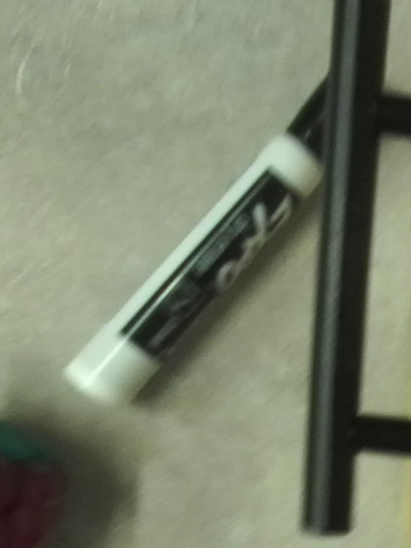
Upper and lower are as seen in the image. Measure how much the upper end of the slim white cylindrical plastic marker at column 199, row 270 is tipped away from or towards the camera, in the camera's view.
towards by 2 deg
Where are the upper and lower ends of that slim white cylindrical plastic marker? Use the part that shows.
column 309, row 149 and column 86, row 394
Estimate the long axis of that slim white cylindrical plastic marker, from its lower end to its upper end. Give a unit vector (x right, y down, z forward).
(0.66, -0.75, -0.04)
